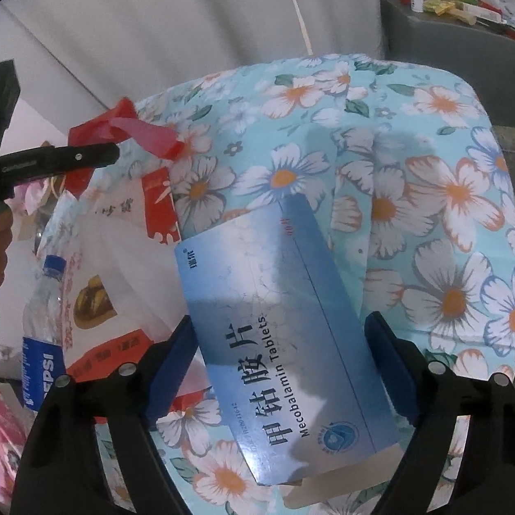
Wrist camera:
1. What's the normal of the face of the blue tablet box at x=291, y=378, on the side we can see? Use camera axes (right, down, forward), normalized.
(-0.10, -0.40, -0.91)
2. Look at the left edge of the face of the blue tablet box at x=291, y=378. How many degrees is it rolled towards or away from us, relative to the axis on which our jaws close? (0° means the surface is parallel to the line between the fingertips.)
away from us by 2°
